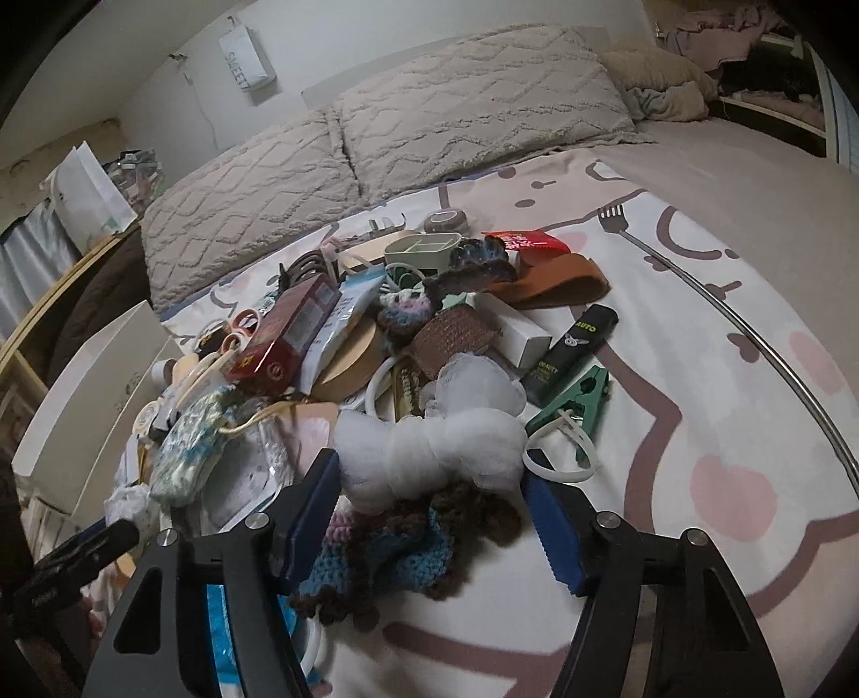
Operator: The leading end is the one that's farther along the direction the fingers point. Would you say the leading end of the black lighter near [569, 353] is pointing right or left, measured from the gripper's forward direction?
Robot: right
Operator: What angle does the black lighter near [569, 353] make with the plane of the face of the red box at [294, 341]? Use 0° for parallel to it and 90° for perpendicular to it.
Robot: 30 deg
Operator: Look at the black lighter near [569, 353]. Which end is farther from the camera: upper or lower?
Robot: the upper end
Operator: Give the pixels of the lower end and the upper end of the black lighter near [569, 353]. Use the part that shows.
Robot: [526, 398] and [609, 306]
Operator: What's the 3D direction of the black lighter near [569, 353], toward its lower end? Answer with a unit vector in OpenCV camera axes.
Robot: (-0.74, 0.63, -0.24)
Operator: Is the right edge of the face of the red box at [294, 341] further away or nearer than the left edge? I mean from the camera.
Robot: further away
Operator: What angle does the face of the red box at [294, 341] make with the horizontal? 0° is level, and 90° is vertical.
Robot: 75 deg
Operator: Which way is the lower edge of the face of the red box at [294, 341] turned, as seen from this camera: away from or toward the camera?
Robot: toward the camera
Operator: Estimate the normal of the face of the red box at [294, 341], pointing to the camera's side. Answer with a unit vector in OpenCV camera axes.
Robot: (0.73, -0.19, -0.66)
